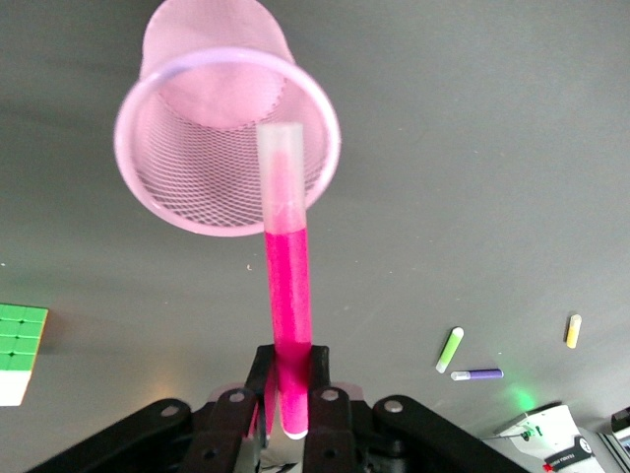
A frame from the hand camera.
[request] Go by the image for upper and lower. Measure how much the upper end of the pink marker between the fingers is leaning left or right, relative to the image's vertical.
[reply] Left by 3°
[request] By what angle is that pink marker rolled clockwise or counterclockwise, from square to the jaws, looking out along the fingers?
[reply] 0°
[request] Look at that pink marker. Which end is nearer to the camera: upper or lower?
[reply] The upper end
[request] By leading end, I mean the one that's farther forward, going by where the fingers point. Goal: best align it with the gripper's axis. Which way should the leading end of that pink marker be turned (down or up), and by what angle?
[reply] Turn it up by 75°
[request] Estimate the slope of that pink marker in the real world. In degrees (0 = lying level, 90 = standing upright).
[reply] 26°
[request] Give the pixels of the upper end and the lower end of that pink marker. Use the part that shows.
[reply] [280, 124] and [296, 438]
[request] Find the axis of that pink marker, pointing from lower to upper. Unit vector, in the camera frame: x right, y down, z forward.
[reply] [-0.02, -0.94, -0.33]
